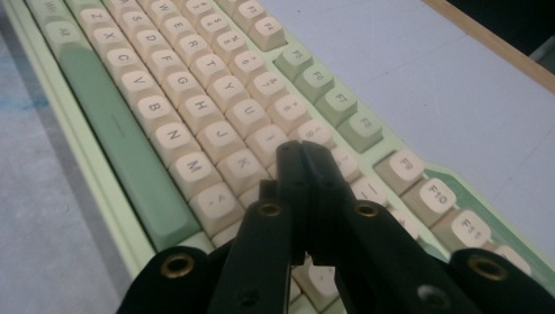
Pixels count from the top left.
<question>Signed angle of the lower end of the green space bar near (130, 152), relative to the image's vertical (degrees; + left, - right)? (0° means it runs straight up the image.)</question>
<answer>-28</answer>
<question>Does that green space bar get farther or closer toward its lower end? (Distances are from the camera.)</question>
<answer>Closer</answer>
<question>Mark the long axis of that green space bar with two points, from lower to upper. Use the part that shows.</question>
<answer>(178, 242) and (73, 46)</answer>
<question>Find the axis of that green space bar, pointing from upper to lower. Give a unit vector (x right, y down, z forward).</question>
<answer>[0.57, 0.75, -0.34]</answer>
